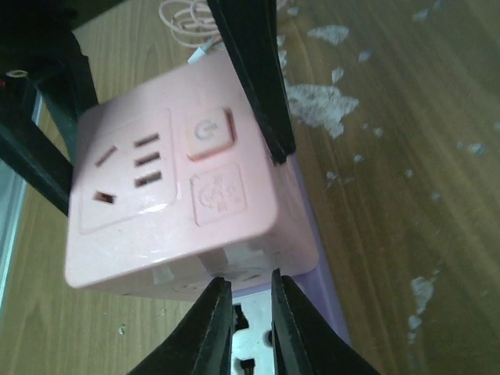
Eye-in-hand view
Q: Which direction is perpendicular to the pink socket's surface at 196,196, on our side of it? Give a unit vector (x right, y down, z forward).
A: (-0.34, -0.37, -0.87)
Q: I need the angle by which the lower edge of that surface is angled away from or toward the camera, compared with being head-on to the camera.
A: 23 degrees toward the camera.
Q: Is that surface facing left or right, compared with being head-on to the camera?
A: Left.
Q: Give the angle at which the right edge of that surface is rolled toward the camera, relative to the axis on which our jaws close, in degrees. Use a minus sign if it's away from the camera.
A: 19
